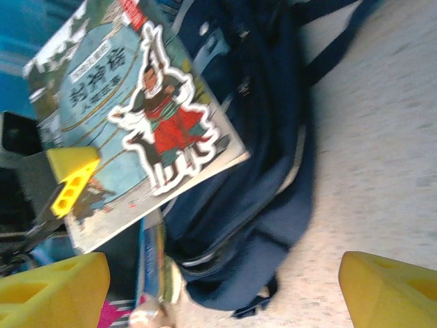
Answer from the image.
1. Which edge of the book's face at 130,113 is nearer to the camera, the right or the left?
The right edge
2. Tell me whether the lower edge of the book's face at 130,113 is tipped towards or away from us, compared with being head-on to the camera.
Towards us
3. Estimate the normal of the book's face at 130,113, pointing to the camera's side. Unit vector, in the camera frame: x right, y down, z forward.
[-0.41, -0.12, -0.90]
